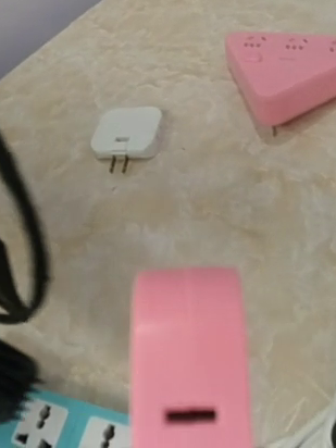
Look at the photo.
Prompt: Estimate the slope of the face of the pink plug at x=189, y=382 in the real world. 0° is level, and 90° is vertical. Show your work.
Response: Normal (right, down, forward): x=-0.04, y=-0.52, z=-0.85
Up: x=-0.28, y=-0.57, z=-0.78
Result: 15°

